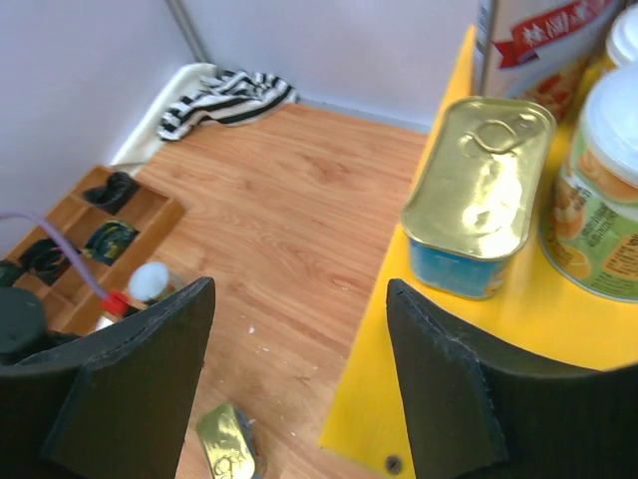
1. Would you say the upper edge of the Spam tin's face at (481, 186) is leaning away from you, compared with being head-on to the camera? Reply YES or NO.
YES
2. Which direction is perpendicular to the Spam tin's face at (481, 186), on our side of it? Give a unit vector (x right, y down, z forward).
[-0.23, -0.52, -0.82]
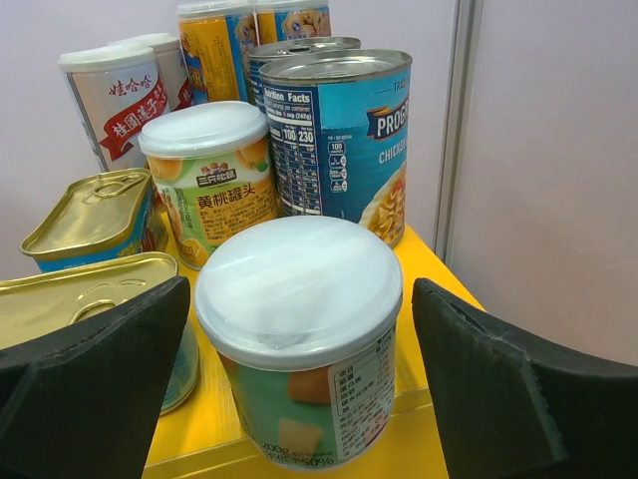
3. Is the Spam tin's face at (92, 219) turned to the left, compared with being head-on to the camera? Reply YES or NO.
YES
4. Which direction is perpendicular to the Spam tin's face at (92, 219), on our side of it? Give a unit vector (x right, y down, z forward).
[-0.11, -0.83, -0.54]
